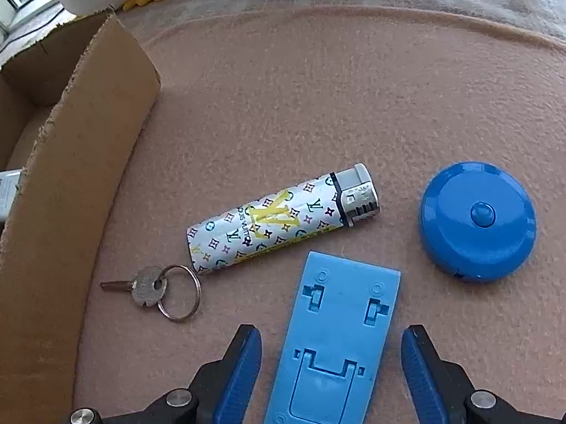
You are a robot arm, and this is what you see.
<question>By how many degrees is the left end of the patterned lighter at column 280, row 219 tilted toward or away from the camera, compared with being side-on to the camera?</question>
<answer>7 degrees away from the camera.</answer>
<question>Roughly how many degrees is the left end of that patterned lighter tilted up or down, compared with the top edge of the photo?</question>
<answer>20 degrees down.</answer>
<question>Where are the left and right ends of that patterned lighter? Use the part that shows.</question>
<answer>column 188, row 254 and column 373, row 186</answer>
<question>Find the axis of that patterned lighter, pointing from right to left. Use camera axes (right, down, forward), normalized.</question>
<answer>[-0.93, 0.34, 0.10]</answer>
